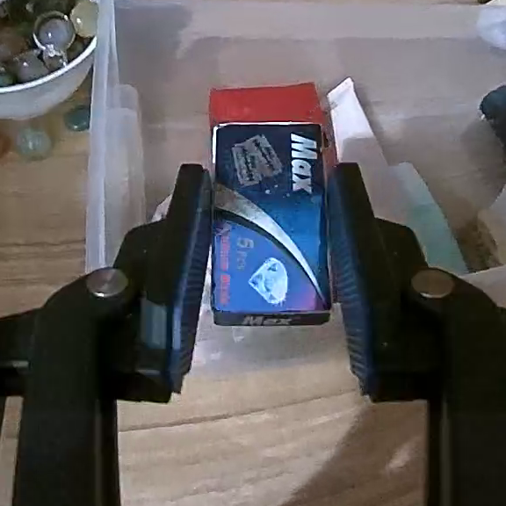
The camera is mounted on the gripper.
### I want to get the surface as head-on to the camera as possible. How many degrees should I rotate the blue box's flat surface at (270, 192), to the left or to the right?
Turn it to the left by 4°

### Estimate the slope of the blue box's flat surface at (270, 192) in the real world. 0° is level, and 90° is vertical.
8°

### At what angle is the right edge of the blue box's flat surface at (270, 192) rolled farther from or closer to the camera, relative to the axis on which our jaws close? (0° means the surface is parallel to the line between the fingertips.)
Farther from the camera by 3°

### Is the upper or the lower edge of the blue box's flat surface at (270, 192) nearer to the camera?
The lower edge

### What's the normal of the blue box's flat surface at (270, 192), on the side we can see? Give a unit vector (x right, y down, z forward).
x=0.04, y=-0.36, z=-0.93

